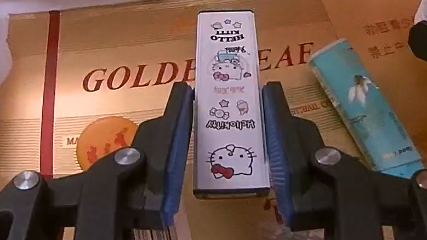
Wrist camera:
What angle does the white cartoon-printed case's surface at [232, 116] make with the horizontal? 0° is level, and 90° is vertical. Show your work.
Normal (right, down, forward): (-0.01, -0.37, -0.93)
Up: (0.06, -0.32, -0.95)
Result: 5 degrees
